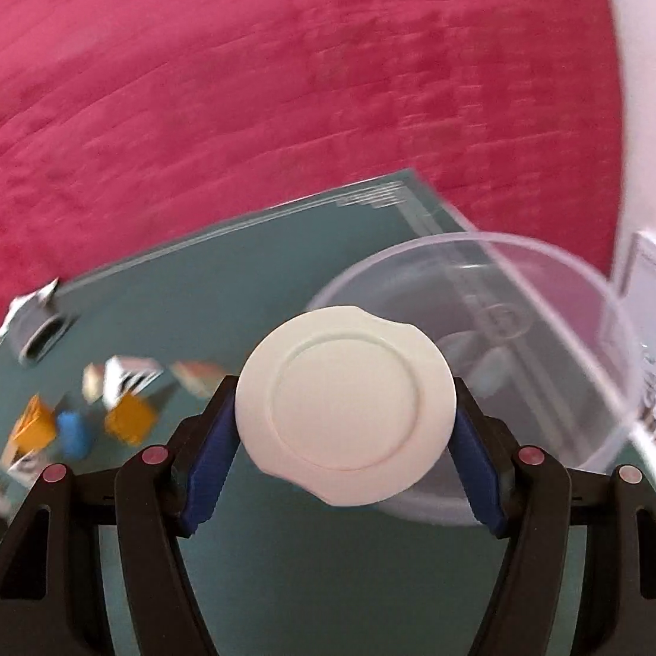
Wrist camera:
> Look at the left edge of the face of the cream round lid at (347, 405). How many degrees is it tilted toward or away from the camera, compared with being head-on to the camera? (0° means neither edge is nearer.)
7° away
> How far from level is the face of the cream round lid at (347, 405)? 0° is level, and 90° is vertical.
20°
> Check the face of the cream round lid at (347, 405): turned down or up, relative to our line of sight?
Up
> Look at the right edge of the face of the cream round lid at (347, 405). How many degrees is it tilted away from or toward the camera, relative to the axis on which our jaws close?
7° toward
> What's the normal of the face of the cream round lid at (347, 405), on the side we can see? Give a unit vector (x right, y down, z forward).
[-0.16, -0.46, -0.87]
